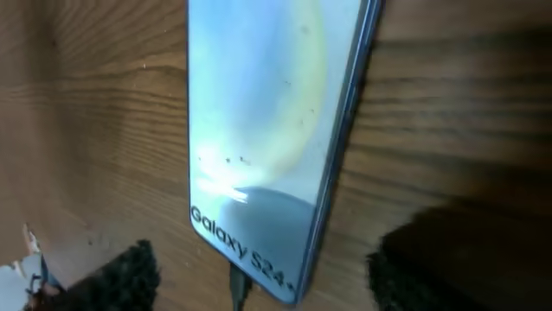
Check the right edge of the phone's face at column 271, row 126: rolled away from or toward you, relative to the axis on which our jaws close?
toward
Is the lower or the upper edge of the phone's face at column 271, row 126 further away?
the lower edge
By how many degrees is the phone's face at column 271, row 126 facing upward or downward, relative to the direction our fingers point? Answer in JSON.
{"direction": "up", "degrees": 4}
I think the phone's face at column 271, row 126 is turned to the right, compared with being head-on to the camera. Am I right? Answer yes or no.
no
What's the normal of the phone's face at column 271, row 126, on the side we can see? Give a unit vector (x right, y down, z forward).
x=-0.61, y=0.28, z=-0.75
